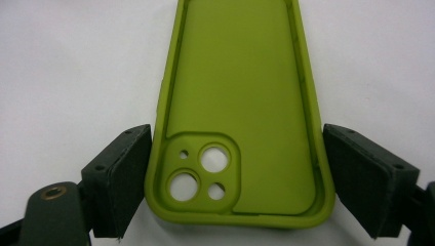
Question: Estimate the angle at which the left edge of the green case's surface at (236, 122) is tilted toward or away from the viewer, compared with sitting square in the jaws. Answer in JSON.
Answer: {"direction": "away", "degrees": 1}

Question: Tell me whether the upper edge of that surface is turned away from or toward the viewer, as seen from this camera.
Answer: Away

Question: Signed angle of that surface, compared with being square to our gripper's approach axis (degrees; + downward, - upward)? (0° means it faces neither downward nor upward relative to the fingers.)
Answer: -43

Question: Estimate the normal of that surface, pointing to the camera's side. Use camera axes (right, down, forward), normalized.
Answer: x=0.00, y=-0.43, z=-0.90

